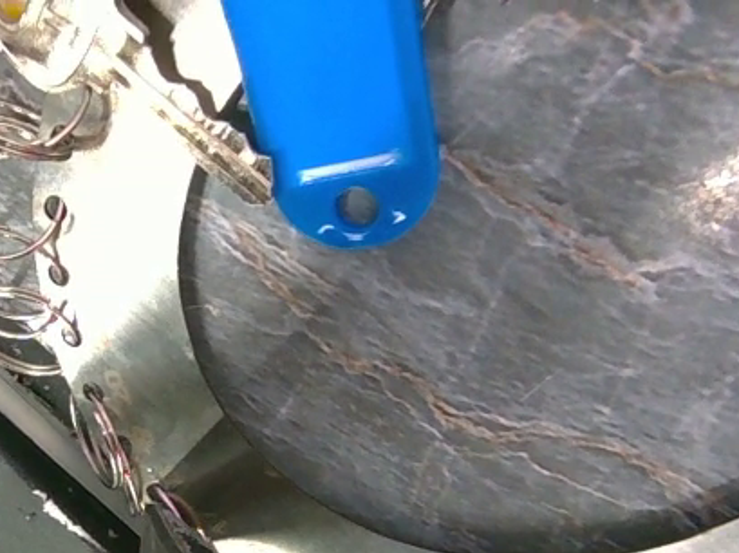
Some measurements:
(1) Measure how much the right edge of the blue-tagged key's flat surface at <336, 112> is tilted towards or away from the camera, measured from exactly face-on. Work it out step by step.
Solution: Normal (right, down, forward): [-0.20, 0.43, -0.88]
Result: Towards the camera by 14°
